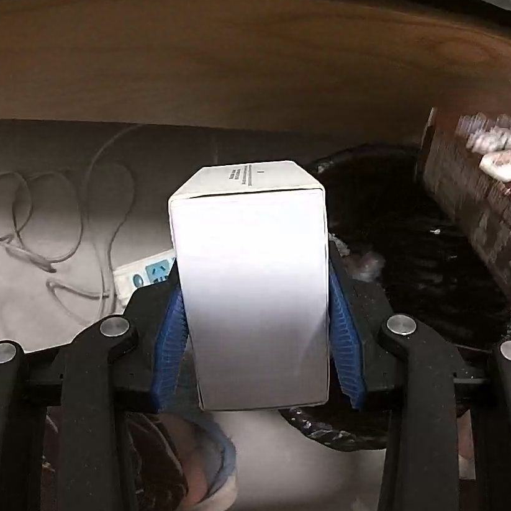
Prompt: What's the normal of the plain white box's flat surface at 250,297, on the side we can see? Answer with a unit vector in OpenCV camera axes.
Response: (0.02, 0.29, -0.96)

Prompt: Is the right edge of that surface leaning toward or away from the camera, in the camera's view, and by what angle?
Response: away from the camera by 1°

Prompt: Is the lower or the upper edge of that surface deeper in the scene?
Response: the lower edge

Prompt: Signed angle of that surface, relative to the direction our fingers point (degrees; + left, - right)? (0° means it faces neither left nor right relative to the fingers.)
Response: -1

